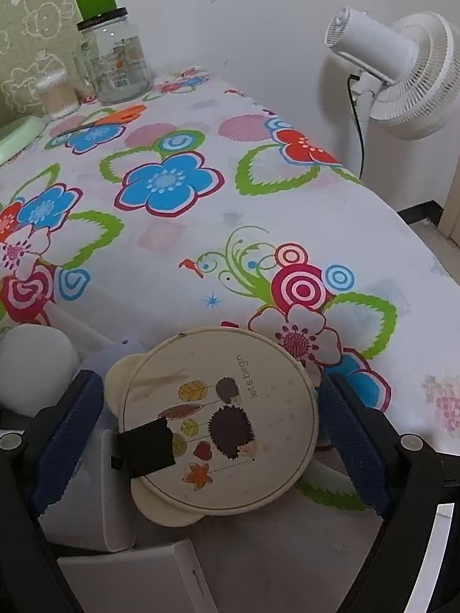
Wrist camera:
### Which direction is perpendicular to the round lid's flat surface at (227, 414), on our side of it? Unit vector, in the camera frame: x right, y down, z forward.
(-0.03, -0.53, -0.85)

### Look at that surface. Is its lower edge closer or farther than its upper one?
Closer

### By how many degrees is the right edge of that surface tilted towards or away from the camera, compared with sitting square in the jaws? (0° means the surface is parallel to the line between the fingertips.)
Towards by 4°

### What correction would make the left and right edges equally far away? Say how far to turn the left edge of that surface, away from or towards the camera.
Turn it towards the camera by 2°

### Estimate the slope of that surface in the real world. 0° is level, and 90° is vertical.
6°

